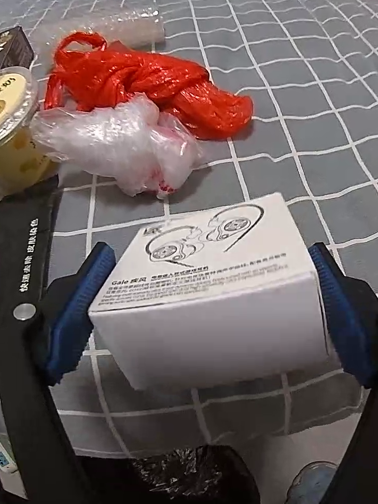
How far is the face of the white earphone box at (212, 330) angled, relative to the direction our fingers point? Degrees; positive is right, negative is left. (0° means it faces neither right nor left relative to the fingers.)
-1
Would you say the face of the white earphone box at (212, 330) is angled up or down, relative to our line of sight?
Down.
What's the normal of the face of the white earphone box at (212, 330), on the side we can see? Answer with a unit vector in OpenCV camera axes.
[-0.08, 0.34, -0.94]
